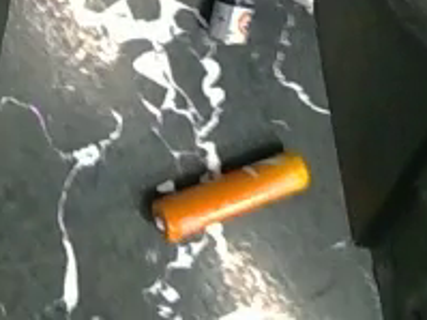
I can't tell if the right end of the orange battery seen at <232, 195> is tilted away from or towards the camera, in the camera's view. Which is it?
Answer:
away
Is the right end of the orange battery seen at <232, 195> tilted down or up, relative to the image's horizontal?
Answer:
up
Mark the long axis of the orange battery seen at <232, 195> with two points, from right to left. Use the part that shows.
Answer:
<307, 167> and <155, 223>
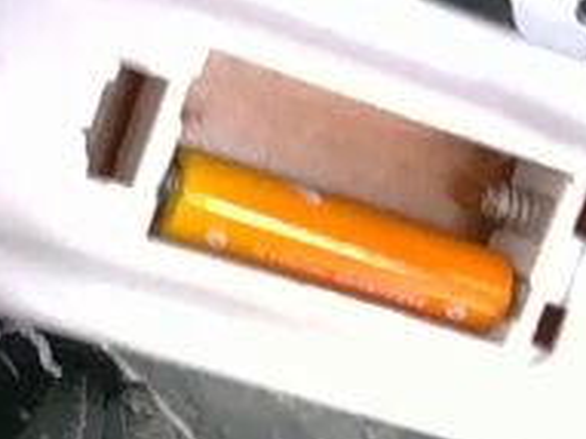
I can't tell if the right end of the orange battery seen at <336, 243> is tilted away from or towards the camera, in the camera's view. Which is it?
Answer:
away
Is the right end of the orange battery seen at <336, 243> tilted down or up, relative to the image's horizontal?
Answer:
down
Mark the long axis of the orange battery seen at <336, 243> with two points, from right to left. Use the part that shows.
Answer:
<516, 302> and <164, 186>
